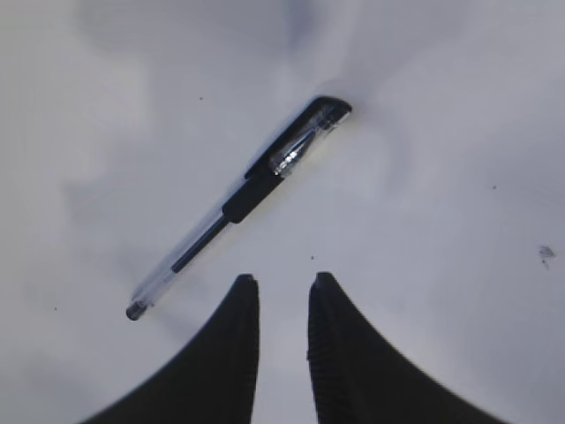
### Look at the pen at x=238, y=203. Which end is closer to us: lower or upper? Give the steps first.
Ends: upper x=341, y=97; lower x=128, y=317
Axis, lower to upper (right, down, forward): [0.63, -0.58, -0.52]
Result: upper

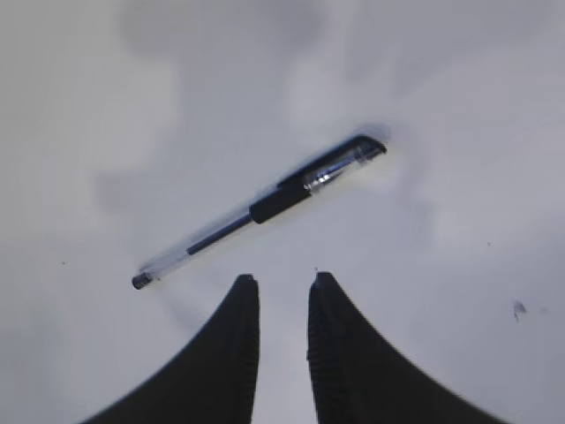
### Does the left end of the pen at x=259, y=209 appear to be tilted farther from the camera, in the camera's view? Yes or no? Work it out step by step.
Ends: left x=133, y=285; right x=379, y=138
Axis, right to left (right, down, forward): [-0.77, 0.44, 0.46]
Result: yes

